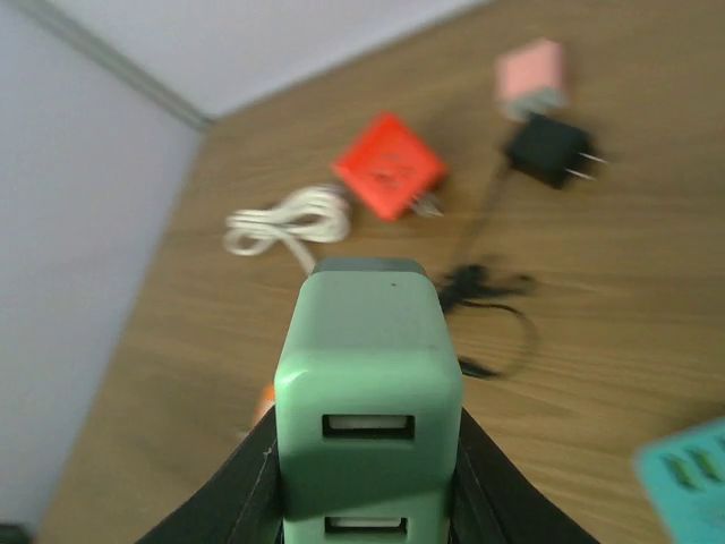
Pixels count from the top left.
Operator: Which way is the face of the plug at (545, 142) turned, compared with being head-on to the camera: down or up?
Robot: up
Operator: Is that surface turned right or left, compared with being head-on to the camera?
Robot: left
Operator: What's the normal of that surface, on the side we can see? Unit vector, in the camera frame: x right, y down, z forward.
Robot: (-0.64, -0.36, -0.68)
